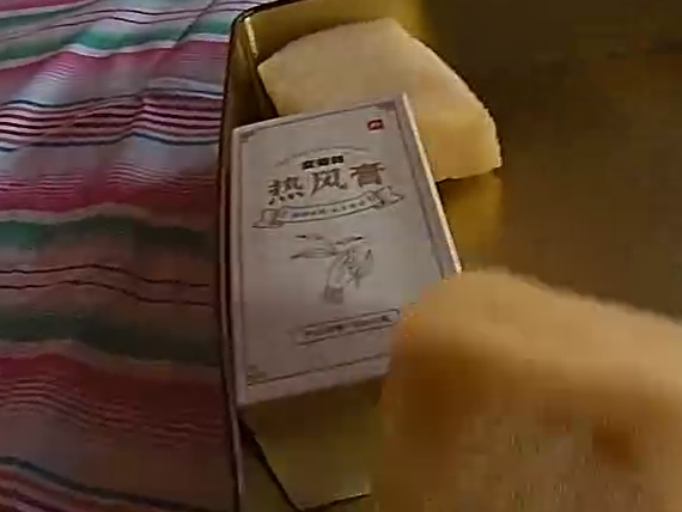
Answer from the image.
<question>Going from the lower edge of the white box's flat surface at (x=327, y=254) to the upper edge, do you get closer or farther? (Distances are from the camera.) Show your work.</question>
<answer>Normal (right, down, forward): x=-0.16, y=-0.68, z=-0.71
Result: Farther.</answer>
